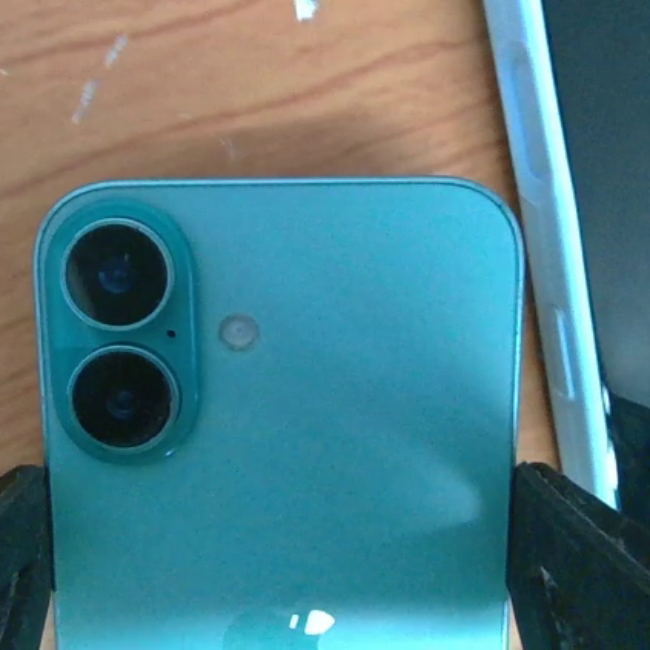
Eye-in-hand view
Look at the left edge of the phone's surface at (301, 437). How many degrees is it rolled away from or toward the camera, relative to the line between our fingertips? 2 deg toward
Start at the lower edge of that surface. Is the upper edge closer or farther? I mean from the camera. Closer
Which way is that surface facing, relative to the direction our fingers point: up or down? Up
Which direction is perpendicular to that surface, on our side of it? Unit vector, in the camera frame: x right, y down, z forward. x=0.11, y=0.19, z=-0.98
